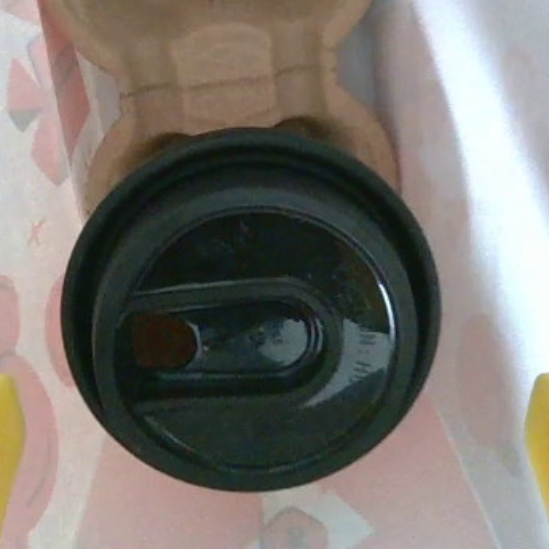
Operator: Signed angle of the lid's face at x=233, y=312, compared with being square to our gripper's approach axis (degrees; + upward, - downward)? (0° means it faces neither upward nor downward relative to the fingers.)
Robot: 14
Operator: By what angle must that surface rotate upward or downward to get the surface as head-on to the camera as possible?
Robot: Turn it up by 25 degrees.
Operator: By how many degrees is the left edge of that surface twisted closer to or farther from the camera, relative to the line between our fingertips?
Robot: Closer by 2 degrees.
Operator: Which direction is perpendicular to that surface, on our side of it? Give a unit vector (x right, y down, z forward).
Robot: x=0.03, y=0.36, z=-0.93
